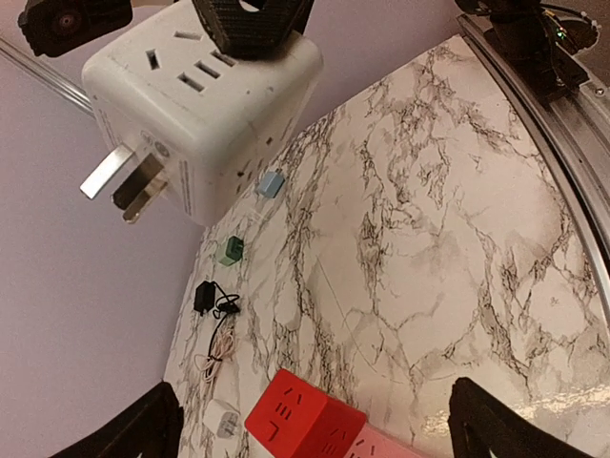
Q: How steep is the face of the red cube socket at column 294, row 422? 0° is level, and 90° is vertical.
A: 11°.
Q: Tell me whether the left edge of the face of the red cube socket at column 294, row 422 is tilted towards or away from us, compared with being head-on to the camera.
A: Away.
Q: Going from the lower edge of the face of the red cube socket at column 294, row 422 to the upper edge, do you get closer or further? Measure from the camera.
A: Further.
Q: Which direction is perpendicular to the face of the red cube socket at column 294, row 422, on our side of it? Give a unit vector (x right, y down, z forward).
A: (-0.58, -0.64, -0.50)
